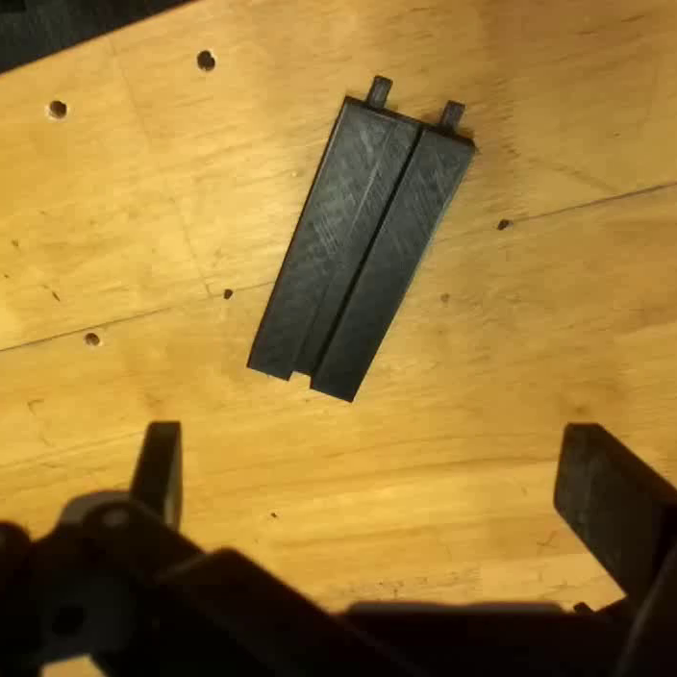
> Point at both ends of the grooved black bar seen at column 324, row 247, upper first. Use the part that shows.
column 383, row 108 and column 270, row 376
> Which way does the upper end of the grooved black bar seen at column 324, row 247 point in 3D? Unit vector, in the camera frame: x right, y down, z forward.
(0.38, -0.81, -0.46)
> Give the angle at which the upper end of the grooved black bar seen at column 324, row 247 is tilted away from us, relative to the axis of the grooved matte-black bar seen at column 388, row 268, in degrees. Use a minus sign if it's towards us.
1
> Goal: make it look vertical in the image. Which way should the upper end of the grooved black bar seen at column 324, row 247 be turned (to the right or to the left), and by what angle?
turn it 23 degrees to the left
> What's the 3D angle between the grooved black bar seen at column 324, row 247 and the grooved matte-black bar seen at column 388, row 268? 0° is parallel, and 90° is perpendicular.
2 degrees
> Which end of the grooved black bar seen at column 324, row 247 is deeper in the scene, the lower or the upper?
the lower end
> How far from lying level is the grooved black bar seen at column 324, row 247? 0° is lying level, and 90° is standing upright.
0 degrees
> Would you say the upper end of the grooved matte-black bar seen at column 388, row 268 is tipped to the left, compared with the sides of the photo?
no
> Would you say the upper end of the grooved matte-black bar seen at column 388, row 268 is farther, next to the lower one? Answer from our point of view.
no
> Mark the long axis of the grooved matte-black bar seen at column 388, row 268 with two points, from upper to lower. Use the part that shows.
column 451, row 129 and column 330, row 396
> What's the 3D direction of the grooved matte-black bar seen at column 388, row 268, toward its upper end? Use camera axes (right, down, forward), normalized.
(0.35, -0.81, -0.47)
